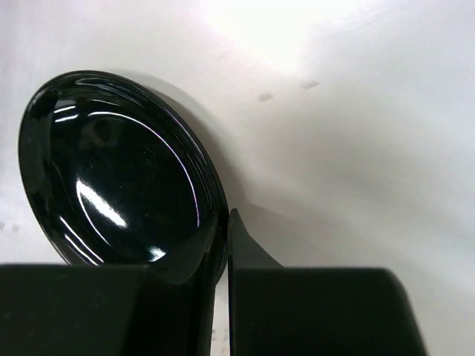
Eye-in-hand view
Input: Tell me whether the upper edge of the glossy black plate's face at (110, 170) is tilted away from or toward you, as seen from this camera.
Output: toward
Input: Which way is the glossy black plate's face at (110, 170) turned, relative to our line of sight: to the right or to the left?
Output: left
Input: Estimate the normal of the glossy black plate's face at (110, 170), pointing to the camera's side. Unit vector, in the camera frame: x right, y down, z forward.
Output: (-0.26, 0.25, -0.93)
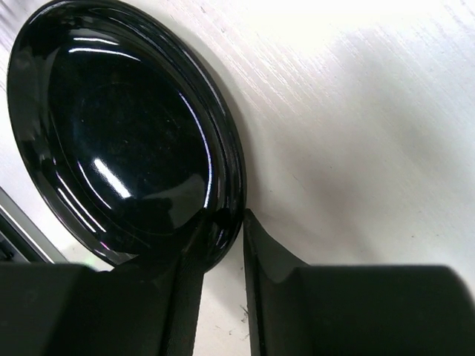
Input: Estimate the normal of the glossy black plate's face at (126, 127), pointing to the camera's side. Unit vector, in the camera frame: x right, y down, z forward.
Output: (-0.37, 0.36, -0.85)
